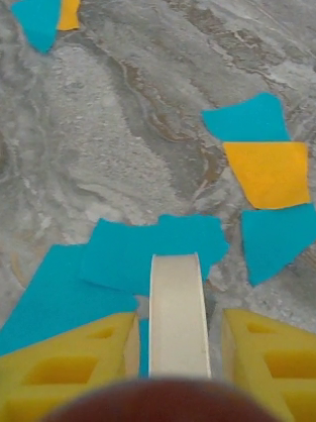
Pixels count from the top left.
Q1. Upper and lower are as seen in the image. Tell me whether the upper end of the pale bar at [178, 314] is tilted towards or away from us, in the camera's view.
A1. Away

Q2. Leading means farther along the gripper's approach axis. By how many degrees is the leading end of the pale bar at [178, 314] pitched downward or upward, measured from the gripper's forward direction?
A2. Up by 9°

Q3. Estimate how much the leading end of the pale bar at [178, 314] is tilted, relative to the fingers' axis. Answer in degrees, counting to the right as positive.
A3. -3

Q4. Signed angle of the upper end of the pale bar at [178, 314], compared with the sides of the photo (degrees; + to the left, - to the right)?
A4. 5

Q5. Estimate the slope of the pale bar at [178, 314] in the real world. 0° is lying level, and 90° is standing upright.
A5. 30°

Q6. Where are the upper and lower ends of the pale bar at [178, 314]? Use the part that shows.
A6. [173, 254] and [184, 381]

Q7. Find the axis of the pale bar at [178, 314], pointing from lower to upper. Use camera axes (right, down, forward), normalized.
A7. x=-0.03, y=-0.63, z=0.78

